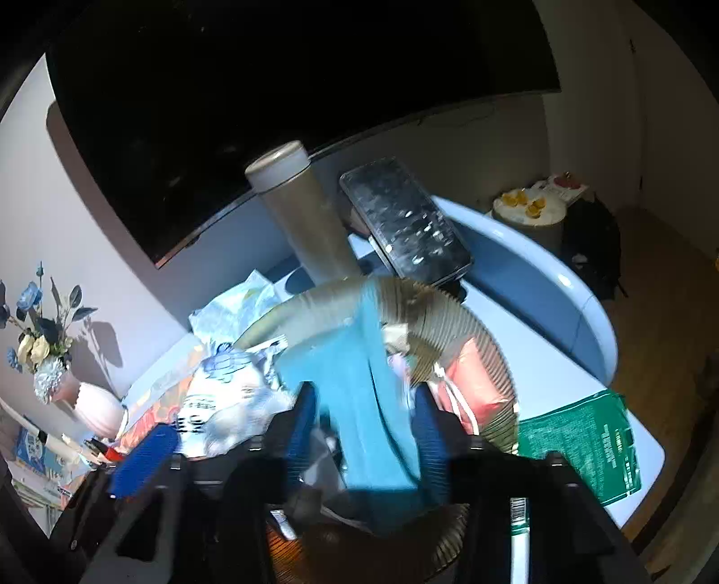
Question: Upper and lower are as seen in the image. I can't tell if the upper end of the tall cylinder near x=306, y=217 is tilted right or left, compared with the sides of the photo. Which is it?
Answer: left

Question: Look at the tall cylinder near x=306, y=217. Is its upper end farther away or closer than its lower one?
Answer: closer

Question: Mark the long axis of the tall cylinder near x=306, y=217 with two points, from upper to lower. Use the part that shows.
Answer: x=272, y=150 and x=342, y=284

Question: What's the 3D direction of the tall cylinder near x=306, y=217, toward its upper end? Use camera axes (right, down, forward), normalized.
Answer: x=-0.33, y=-0.69, z=-0.65

